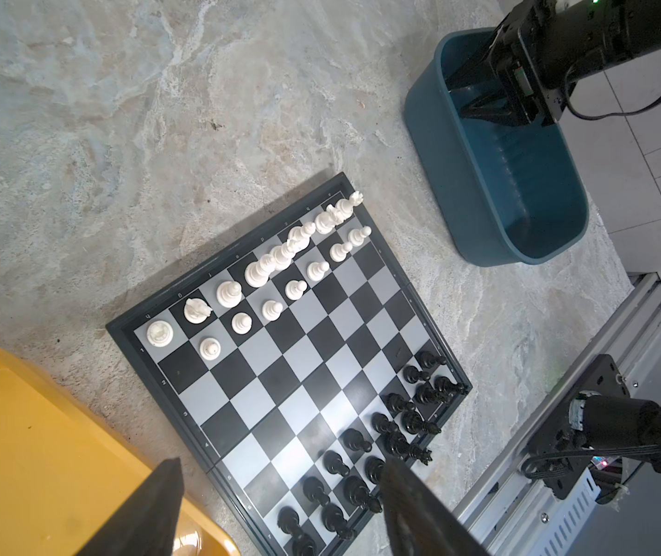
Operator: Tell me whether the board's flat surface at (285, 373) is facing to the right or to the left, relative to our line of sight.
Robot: To the right
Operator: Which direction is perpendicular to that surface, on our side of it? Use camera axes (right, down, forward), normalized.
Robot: x=0.47, y=-0.20, z=-0.86
